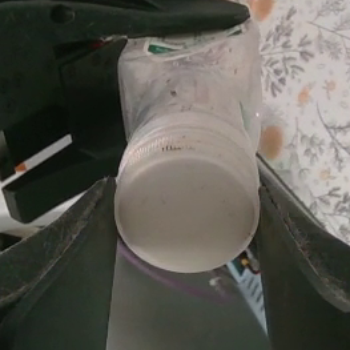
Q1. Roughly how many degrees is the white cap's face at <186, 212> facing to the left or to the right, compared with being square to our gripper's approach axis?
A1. To the right by 1 degree

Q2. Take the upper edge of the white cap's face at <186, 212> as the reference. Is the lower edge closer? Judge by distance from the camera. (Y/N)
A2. N

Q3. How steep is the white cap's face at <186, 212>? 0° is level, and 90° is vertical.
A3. 72 degrees

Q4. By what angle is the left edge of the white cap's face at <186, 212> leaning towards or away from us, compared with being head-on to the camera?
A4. 0 degrees

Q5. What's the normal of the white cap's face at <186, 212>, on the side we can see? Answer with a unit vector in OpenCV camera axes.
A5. x=-0.01, y=0.57, z=-0.82

